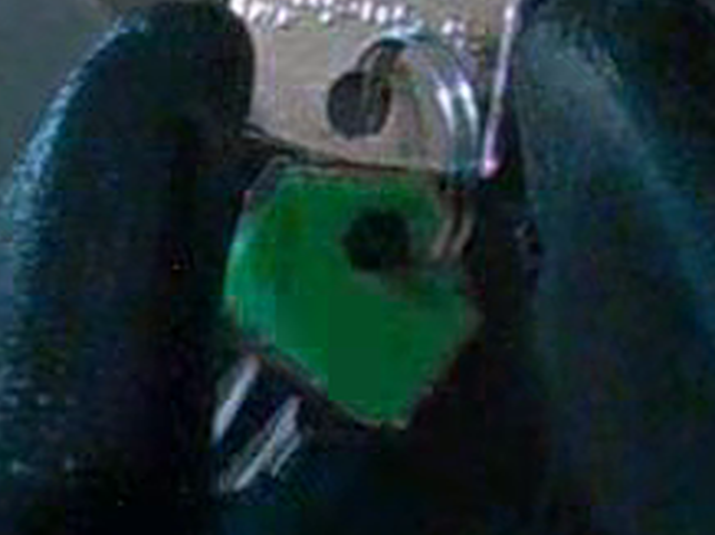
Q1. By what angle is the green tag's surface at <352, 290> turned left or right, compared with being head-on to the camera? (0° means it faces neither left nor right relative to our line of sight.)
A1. 21 deg right

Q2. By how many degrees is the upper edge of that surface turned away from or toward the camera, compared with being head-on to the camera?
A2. 15 deg toward

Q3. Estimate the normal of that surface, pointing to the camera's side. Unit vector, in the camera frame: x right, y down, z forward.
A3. x=0.34, y=0.23, z=-0.91

